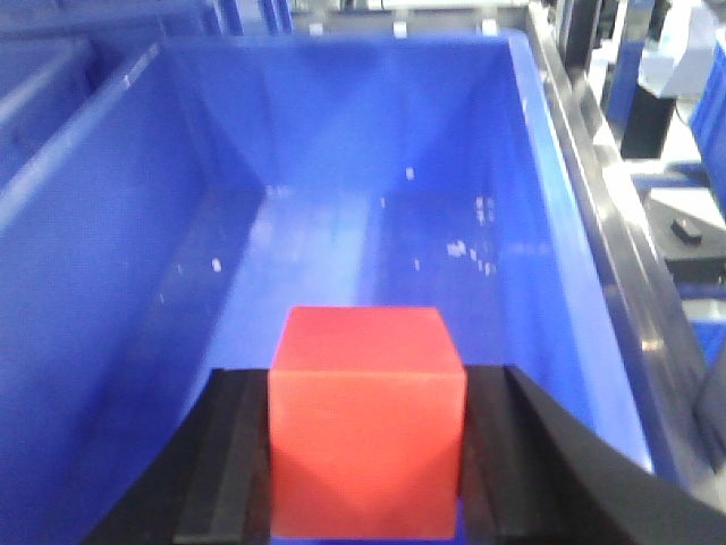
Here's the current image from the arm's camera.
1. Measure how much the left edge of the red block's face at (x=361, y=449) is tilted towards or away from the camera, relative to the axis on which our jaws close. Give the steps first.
Normal (right, down, forward): (0.00, 0.30, -0.95)
Line between the fingertips: (1.00, 0.02, 0.02)
Result: 0°
